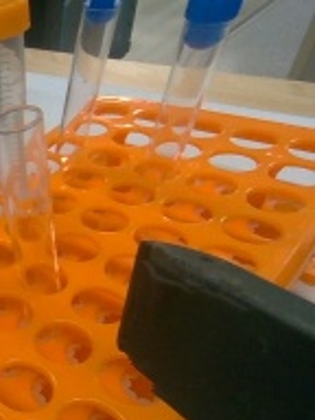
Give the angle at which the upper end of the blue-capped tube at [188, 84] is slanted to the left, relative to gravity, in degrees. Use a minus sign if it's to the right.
-2
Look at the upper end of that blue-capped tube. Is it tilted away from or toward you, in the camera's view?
toward
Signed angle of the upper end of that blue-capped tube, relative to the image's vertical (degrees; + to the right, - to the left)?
18
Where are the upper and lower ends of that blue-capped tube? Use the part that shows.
[216, 0] and [164, 157]
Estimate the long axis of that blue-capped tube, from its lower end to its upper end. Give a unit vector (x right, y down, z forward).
x=0.19, y=-0.68, z=-0.71
